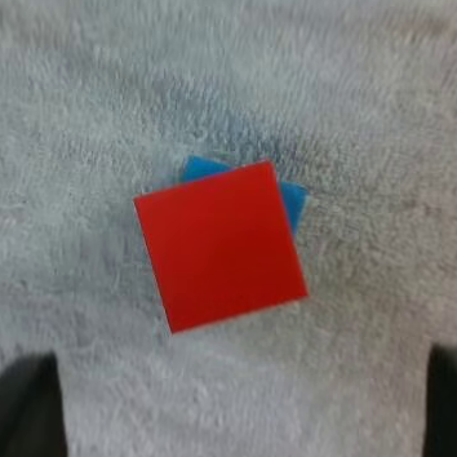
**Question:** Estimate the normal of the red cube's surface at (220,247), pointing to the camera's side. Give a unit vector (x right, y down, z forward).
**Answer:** (0.05, 0.10, -0.99)

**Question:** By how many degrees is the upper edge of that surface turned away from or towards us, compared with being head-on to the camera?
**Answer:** towards us by 7 degrees

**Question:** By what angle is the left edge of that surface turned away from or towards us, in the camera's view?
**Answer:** towards us by 2 degrees

